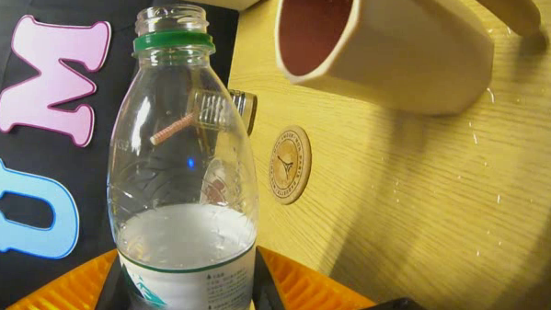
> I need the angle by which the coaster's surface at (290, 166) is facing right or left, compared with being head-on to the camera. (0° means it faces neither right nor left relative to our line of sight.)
61 deg left
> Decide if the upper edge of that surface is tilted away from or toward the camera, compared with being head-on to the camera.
away from the camera
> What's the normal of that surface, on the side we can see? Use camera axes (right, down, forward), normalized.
(-0.89, -0.13, -0.44)
